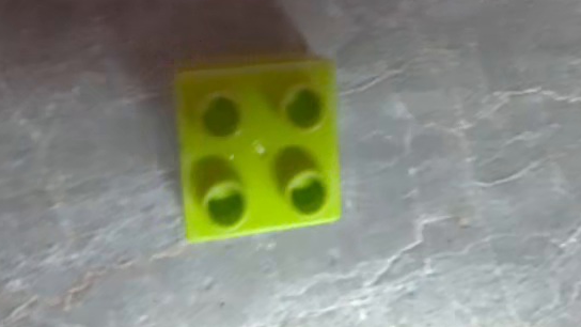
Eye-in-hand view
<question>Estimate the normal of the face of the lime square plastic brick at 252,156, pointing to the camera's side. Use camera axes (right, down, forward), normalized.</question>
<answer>[0.17, 0.24, -0.95]</answer>
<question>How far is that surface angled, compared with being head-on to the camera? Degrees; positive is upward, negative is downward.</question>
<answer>-14</answer>
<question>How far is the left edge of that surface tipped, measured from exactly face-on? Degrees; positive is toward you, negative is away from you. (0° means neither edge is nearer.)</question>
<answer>7</answer>
